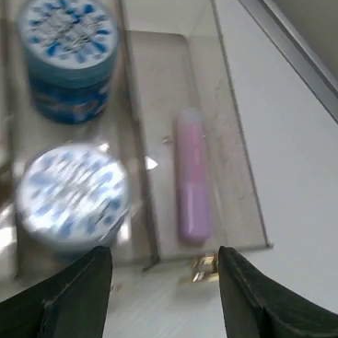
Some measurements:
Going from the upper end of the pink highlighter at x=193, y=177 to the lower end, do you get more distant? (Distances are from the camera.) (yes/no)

no

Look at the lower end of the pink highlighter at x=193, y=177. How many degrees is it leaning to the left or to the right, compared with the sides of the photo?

5° right

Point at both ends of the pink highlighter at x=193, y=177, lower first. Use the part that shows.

x=199, y=243 and x=187, y=108

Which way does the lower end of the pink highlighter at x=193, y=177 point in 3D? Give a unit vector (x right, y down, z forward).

(0.04, 0.84, -0.54)

